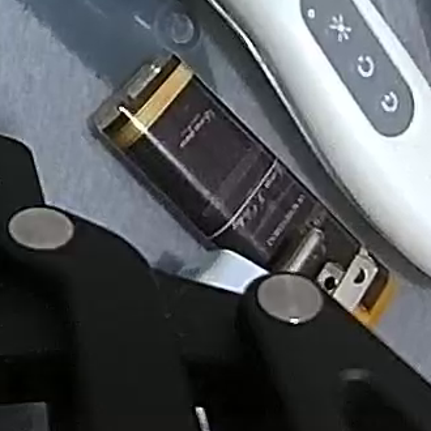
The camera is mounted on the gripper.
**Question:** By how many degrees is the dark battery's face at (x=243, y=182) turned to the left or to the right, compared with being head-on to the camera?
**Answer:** Right by 29 degrees.

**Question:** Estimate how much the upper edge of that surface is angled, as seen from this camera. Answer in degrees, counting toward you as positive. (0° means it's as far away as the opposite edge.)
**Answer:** -7

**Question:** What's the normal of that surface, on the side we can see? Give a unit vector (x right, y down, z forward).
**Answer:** [0.45, -0.07, -0.89]

